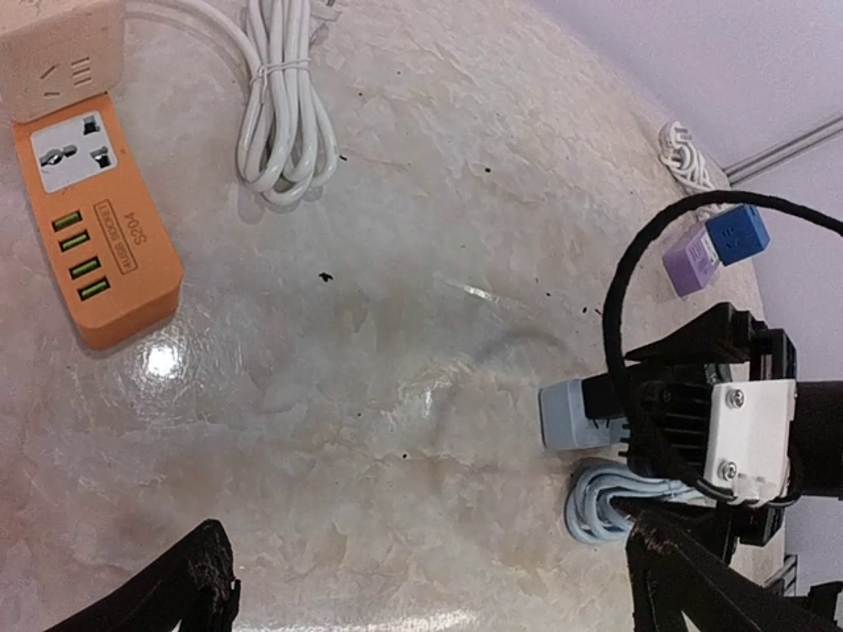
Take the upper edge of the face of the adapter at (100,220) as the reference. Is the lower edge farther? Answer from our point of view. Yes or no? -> No.
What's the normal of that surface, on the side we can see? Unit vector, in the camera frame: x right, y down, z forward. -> x=0.52, y=-0.27, z=-0.81
